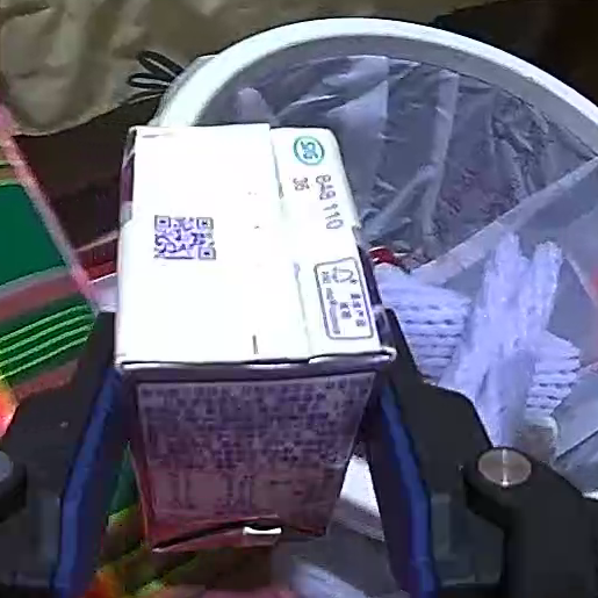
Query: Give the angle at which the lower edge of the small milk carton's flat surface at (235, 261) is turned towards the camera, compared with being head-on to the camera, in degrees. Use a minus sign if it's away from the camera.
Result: 35
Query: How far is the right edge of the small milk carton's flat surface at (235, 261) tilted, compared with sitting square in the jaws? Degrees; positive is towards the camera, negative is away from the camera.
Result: -2
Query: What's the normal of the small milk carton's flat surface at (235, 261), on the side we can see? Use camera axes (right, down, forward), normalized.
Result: x=0.12, y=-0.52, z=-0.84
